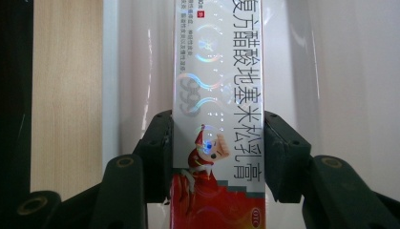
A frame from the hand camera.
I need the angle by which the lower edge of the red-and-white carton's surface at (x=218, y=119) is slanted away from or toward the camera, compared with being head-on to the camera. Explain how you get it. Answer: Normal (right, down, forward): (-0.04, -0.12, -0.99)
Result: 5° toward
